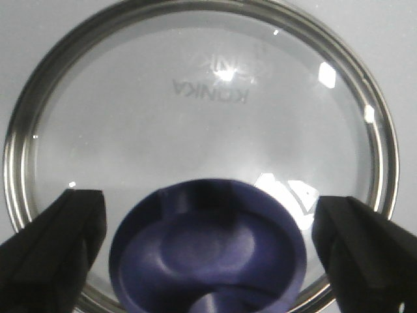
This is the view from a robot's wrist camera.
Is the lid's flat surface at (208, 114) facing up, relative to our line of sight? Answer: No
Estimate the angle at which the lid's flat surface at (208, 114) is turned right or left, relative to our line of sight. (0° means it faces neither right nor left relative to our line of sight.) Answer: 2 degrees right
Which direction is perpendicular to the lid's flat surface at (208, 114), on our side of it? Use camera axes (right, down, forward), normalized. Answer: x=0.03, y=0.33, z=-0.94
